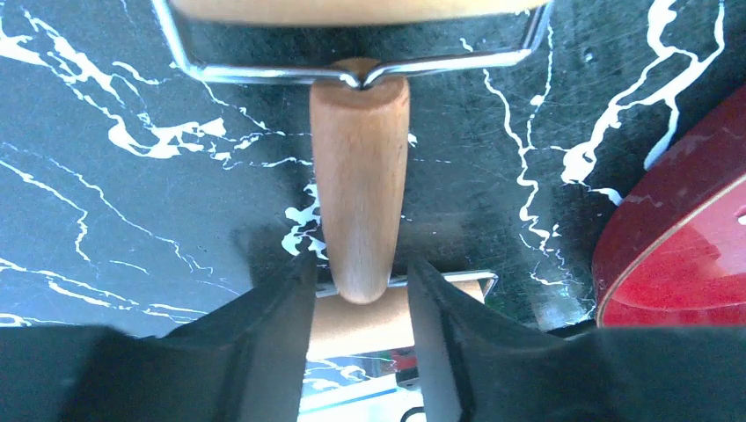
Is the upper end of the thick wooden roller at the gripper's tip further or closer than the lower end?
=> Closer.
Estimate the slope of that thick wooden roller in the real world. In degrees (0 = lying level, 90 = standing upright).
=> 1 degree.
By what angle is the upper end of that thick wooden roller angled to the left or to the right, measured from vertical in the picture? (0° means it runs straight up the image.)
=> 1 degree to the left.
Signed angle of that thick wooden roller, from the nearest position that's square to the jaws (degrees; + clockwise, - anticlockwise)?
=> 0
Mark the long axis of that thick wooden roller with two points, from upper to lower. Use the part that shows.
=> (359, 77) and (362, 303)
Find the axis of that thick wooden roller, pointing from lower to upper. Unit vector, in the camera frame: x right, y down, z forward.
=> [0.02, -0.63, -0.77]
